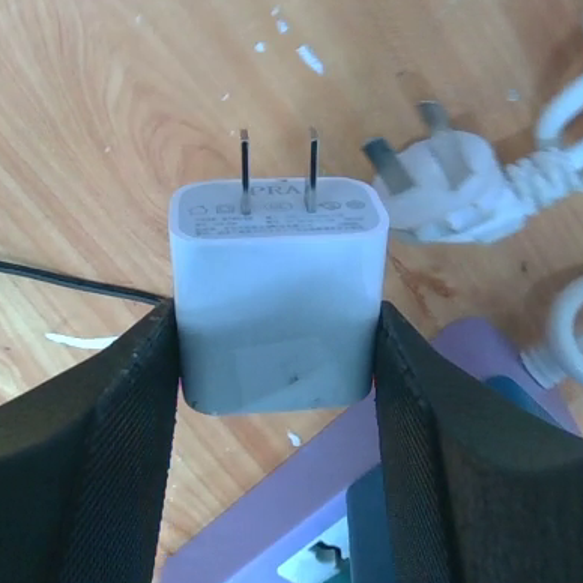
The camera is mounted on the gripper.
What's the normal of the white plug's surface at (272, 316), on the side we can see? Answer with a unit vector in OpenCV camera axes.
[0.09, 0.52, -0.85]
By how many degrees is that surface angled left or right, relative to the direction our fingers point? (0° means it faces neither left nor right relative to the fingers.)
Right by 7 degrees
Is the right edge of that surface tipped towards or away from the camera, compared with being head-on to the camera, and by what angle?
Away by 4 degrees
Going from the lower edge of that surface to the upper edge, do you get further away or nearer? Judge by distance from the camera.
Nearer
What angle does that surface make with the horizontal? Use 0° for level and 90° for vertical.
5 degrees
